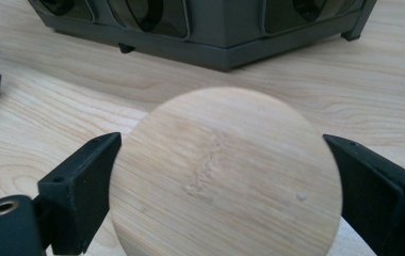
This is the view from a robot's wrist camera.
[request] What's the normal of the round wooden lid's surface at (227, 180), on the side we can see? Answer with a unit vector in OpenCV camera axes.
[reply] x=-0.11, y=-0.54, z=-0.84
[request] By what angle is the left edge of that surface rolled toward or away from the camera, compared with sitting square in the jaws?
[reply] 7° away
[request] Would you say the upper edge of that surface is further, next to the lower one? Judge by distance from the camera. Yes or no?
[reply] yes
